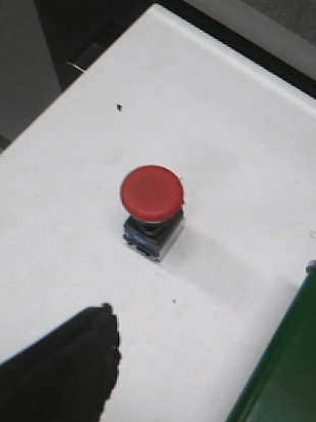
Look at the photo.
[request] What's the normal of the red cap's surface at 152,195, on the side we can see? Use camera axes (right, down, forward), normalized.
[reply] (-0.01, -0.42, -0.91)
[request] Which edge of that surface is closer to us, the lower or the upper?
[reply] Lower
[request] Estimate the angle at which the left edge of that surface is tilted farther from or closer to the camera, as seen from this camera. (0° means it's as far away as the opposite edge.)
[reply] 1° farther
